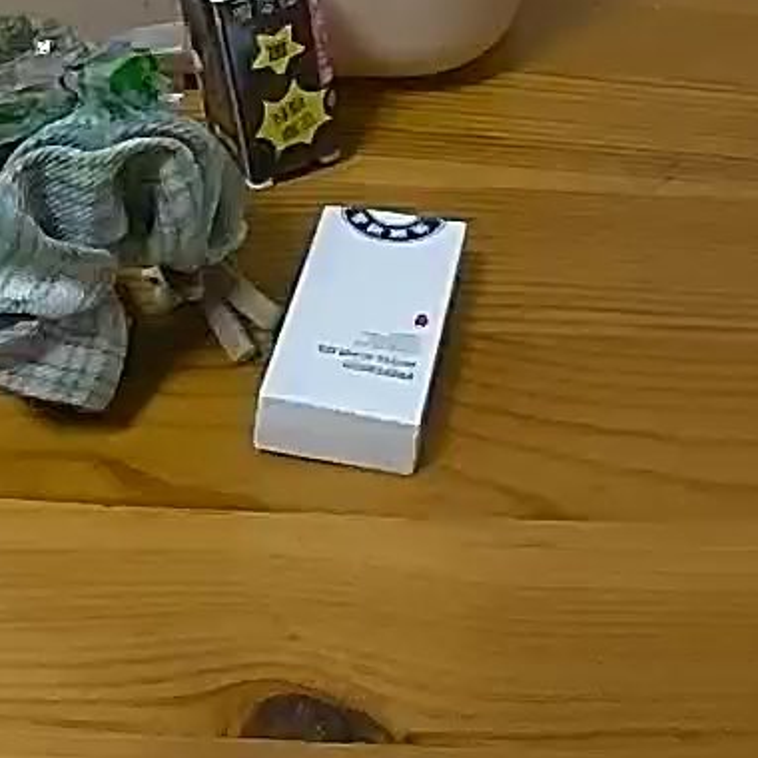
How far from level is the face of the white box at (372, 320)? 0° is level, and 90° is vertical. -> 1 degree
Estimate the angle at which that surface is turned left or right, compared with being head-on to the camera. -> right by 3 degrees
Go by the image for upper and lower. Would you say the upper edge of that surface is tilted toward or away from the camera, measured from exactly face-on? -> away
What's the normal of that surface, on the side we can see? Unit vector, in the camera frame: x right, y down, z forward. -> x=0.04, y=-0.69, z=-0.72
